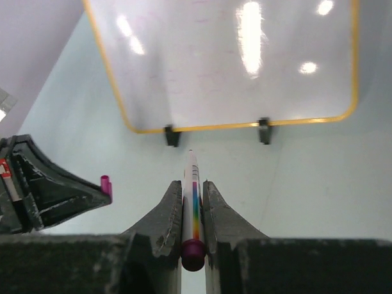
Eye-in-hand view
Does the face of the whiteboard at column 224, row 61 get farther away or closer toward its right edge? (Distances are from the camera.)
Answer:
closer
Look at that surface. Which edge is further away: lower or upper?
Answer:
the lower edge
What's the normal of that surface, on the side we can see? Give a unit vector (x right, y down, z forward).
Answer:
x=-0.41, y=0.43, z=-0.80
